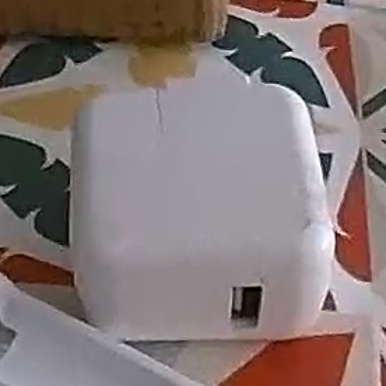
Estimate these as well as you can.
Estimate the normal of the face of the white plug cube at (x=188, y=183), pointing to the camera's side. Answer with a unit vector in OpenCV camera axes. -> [0.00, -0.63, -0.77]
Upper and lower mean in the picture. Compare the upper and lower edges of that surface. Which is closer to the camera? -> Lower
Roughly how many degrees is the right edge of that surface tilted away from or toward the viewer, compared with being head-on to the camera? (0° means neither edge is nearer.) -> 0°
